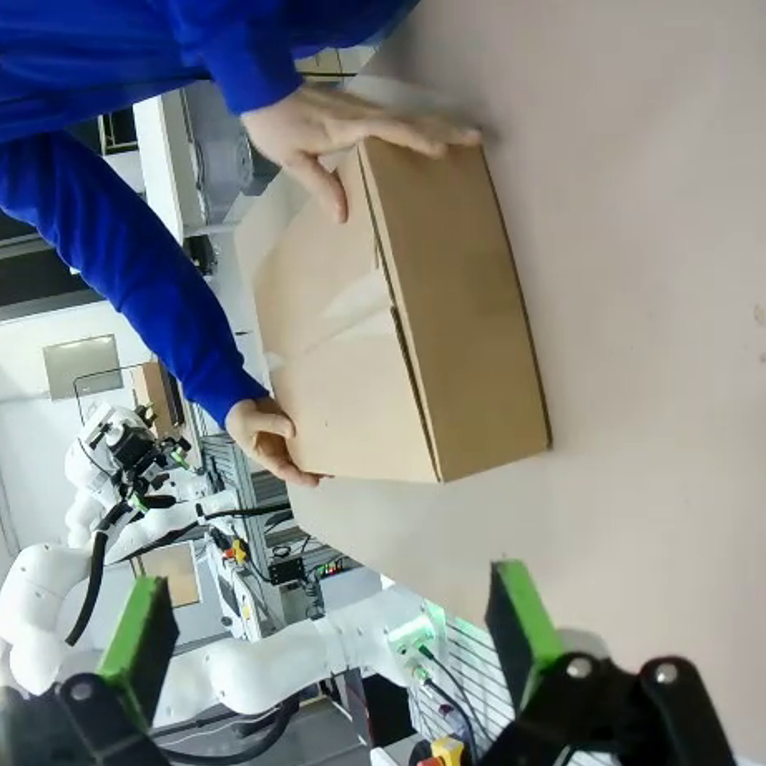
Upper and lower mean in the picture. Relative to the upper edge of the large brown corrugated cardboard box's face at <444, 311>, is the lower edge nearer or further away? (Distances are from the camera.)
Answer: nearer
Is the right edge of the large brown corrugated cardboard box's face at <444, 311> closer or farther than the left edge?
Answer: farther
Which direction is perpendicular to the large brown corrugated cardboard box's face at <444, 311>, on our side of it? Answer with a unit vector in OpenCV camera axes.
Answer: (0.46, -0.08, -0.89)
